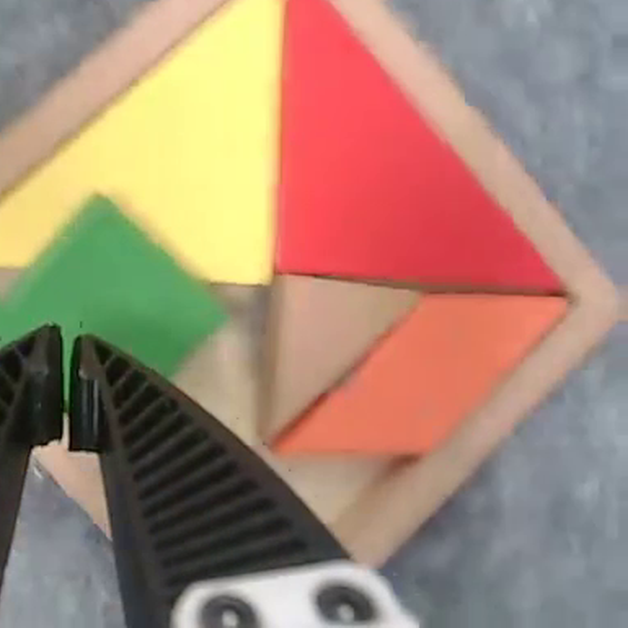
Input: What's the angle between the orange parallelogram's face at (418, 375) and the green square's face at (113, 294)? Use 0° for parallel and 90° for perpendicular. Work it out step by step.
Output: Normal (right, down, forward): (0.42, 0.08, -0.90)
Other normal: (0.41, 0.11, -0.91)
Result: 2 degrees.
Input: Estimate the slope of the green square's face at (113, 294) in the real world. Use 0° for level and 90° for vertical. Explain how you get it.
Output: Normal (right, down, forward): (0.41, 0.11, -0.91)
Up: (0.41, 0.08, -0.91)
Result: 2 degrees.
